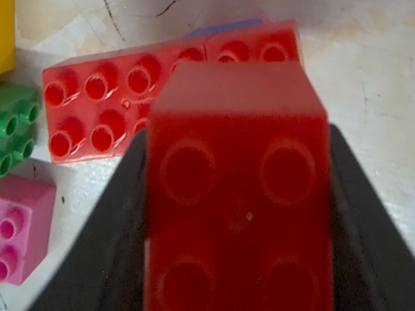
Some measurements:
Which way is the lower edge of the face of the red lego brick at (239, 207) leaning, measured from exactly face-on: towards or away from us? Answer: Away from us.
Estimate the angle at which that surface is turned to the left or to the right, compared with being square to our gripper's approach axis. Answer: 6° to the left.
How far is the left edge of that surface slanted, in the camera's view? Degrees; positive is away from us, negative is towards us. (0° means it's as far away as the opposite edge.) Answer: 5
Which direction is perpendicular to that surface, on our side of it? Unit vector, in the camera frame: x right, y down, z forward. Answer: [-0.15, 0.29, -0.94]
